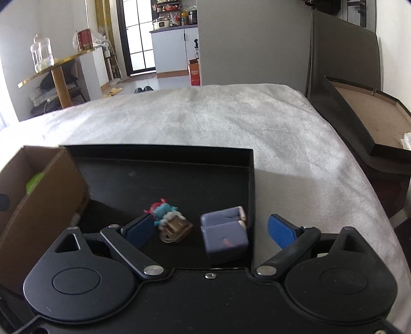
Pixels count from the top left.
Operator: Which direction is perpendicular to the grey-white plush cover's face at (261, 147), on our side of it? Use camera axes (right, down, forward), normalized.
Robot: [-0.11, -0.76, -0.64]
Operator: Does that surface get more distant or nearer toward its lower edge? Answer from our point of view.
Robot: nearer
